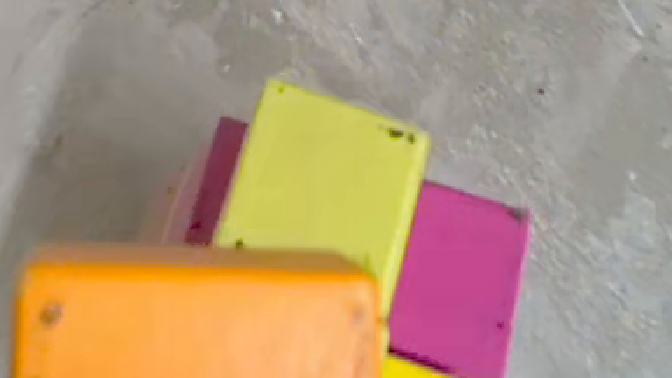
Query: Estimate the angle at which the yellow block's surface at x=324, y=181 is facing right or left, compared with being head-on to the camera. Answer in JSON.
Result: {"direction": "right", "degrees": 1}
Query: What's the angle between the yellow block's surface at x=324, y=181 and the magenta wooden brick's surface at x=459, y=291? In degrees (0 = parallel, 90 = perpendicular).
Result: 2°
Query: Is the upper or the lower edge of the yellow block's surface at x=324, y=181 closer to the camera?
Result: Lower
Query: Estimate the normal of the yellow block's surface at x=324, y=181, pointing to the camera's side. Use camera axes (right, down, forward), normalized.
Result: [0.03, -0.25, -0.97]
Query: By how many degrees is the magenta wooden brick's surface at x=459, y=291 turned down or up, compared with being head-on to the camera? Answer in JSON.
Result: {"direction": "up", "degrees": 9}
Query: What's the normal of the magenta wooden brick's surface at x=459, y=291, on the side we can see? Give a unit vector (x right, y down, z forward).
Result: [0.06, -0.23, -0.97]
